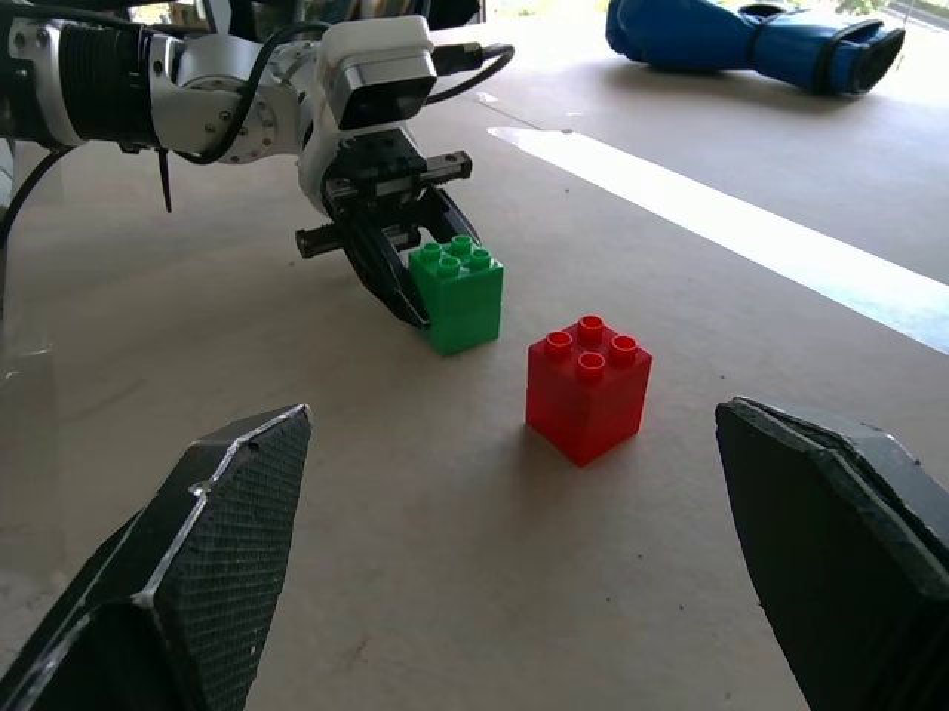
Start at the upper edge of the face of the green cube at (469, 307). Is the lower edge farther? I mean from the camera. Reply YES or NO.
YES
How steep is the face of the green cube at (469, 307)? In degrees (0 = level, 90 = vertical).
88 degrees
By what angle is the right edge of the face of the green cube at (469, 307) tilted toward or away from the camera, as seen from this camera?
away by 28 degrees
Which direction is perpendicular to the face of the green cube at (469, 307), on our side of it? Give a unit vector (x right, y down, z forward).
[0.42, 0.54, -0.73]
